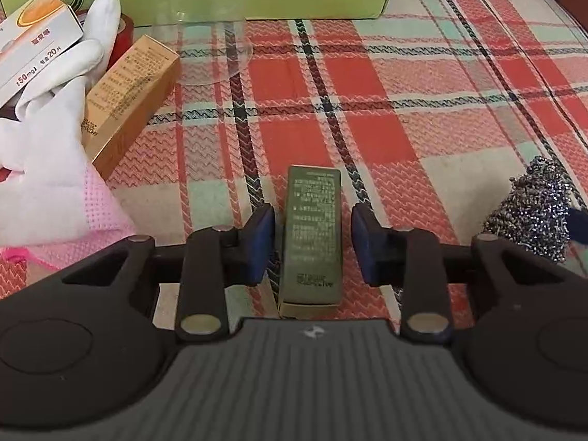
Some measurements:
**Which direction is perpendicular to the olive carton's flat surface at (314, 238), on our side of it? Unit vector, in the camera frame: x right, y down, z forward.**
(0.05, -0.45, -0.89)

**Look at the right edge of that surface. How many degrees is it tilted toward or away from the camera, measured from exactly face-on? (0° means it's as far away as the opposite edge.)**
6 deg away from the camera.

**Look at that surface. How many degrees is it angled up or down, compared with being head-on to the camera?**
24 deg up.

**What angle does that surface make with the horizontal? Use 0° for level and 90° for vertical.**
6 deg.

